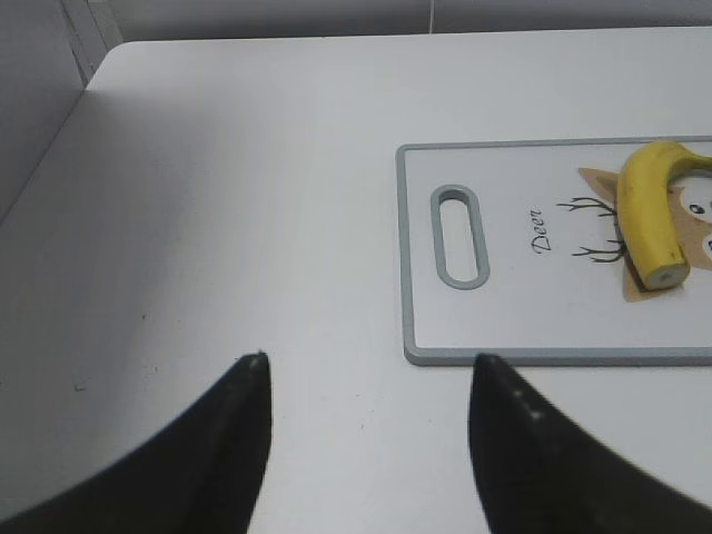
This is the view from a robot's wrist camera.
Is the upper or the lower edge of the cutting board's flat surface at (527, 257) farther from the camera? upper
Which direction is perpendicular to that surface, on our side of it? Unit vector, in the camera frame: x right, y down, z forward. x=-0.06, y=-0.61, z=-0.79
